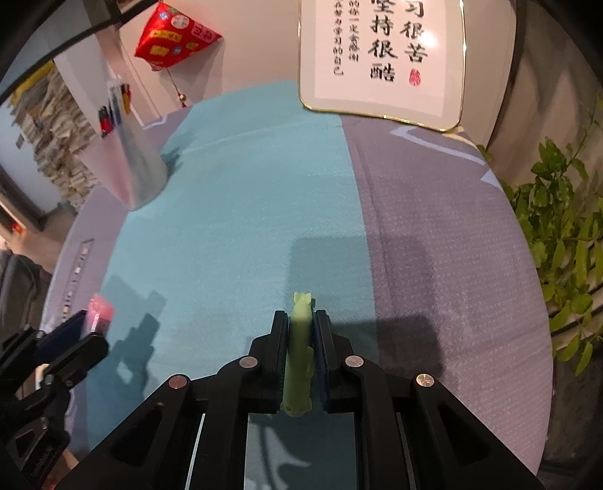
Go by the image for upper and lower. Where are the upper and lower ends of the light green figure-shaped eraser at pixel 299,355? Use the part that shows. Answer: 302,293 and 296,417
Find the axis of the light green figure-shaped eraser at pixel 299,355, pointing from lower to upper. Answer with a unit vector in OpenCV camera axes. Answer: (0.05, -0.83, 0.55)
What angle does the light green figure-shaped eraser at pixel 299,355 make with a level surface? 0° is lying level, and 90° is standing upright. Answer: 3 degrees
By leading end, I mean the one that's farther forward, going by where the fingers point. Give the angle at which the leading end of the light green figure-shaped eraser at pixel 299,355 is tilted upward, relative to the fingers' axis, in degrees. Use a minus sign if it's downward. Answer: 45
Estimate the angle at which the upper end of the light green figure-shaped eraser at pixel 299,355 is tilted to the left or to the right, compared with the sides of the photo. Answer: To the right by 3 degrees
